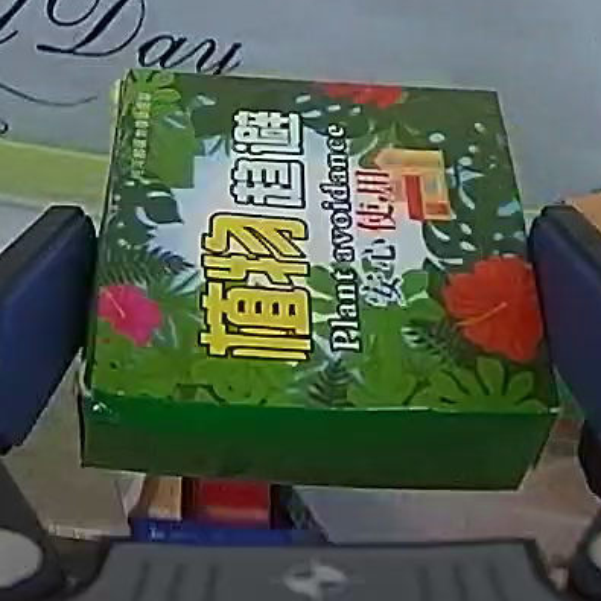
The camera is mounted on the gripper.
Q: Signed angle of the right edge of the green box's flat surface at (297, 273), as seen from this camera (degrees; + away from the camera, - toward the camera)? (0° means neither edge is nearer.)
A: 6
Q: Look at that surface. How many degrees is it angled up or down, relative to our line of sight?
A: up by 33 degrees
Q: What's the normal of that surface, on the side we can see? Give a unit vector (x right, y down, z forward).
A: x=0.10, y=-0.52, z=-0.85
